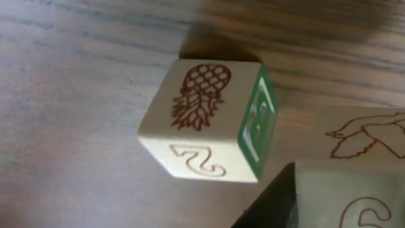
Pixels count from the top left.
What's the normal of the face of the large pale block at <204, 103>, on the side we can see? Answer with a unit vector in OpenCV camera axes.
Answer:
(-0.34, -0.53, -0.78)
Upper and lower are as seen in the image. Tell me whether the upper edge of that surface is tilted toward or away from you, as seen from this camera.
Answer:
away from me
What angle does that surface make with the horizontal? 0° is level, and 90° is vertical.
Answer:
87 degrees
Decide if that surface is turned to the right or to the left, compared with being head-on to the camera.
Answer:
to the left
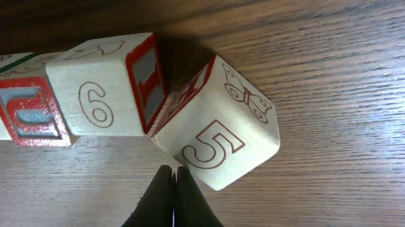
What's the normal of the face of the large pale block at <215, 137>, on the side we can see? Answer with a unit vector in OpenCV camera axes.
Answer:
(-0.12, 0.47, -0.88)
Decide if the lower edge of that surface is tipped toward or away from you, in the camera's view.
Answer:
away from me
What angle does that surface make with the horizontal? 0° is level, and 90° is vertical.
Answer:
4 degrees
